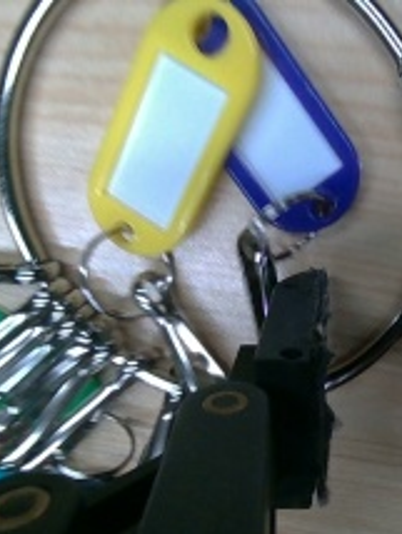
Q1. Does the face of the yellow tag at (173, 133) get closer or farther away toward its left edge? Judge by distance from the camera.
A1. farther away

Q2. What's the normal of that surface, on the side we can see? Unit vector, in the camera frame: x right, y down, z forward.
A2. (-0.31, 0.29, -0.90)

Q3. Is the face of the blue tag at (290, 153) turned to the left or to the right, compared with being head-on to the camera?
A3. to the left

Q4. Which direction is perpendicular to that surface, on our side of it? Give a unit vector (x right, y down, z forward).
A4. (-0.33, 0.26, -0.91)

